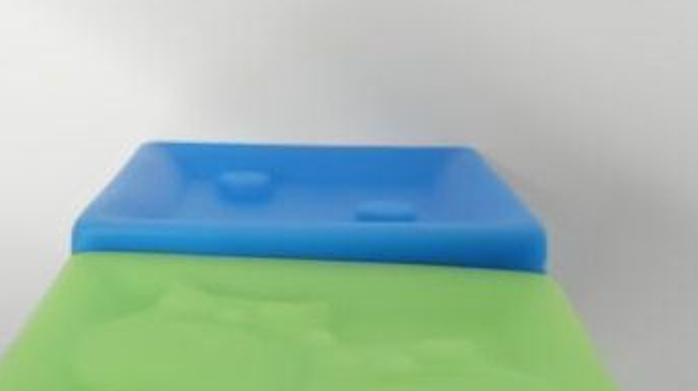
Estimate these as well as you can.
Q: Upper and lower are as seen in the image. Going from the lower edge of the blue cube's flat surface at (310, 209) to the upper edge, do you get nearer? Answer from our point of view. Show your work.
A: Normal (right, down, forward): (0.04, -0.98, -0.21)
Result: no
